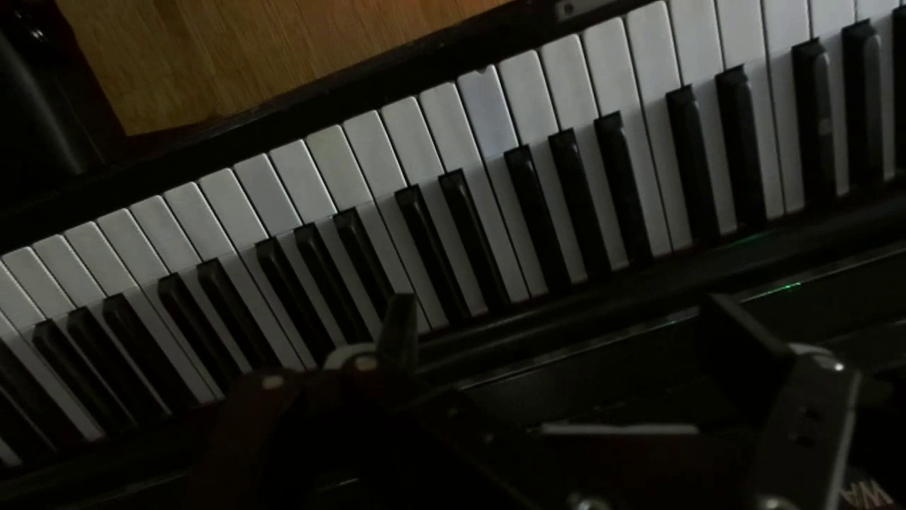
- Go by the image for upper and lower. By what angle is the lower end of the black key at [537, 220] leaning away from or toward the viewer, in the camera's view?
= 23° away from the viewer.
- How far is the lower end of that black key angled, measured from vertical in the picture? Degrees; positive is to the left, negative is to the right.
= -18
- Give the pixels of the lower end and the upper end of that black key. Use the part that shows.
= [560, 291] and [514, 148]
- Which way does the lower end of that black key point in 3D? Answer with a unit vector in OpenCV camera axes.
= [0.35, 0.85, 0.39]
